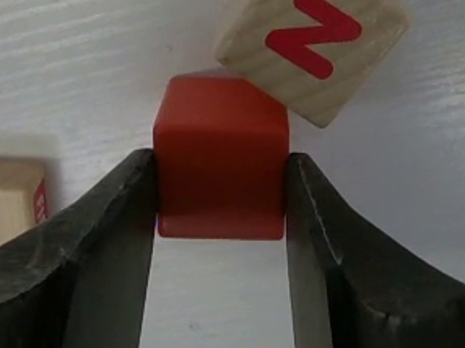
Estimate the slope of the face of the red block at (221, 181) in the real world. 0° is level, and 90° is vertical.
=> 1°
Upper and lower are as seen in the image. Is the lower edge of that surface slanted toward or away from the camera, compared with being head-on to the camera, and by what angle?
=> 31° away
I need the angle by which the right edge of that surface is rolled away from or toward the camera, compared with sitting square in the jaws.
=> 0°
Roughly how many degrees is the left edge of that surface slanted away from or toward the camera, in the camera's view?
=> 2° away
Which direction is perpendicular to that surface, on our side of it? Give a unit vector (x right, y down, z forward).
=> (-0.02, 0.51, -0.86)
